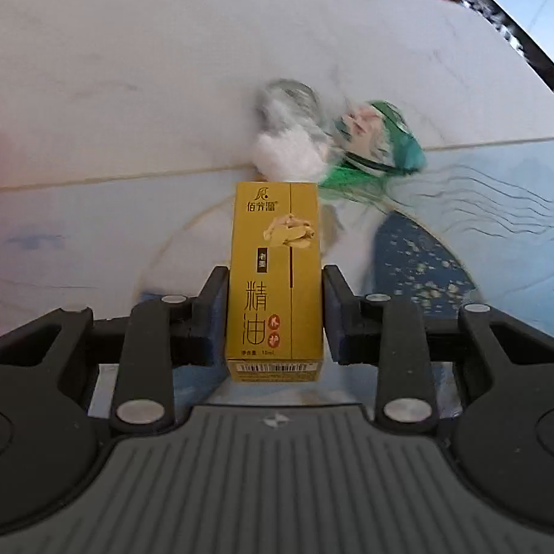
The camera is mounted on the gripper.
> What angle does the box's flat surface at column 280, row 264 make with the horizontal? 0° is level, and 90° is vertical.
12°
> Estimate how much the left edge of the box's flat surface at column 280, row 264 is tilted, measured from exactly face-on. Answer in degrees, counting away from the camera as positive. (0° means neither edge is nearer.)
-2
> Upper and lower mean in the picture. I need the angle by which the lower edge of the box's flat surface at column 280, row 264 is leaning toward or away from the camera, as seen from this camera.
Toward the camera by 26°
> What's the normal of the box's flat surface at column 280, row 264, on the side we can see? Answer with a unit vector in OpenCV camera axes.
[0.03, -0.41, -0.91]
